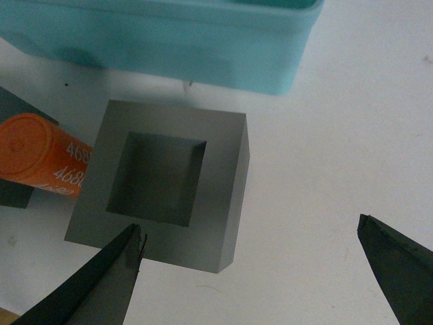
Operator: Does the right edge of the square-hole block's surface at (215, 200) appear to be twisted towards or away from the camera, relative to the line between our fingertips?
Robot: Towards the camera.
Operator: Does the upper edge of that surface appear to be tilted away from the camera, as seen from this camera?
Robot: Yes.
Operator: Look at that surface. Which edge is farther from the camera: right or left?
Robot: The left edge.
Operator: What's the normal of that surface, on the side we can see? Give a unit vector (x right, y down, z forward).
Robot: (-0.16, -0.32, -0.93)
